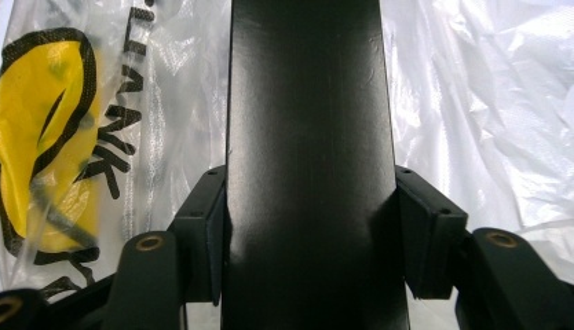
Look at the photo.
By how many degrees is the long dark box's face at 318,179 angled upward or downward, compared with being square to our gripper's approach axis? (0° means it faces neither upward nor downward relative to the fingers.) Up by 32°.
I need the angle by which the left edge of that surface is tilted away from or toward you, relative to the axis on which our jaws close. Toward by 1°.
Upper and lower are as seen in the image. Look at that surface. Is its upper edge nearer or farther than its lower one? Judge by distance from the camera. Farther.
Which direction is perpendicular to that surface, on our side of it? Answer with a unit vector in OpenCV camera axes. (0.03, -0.24, -0.97)
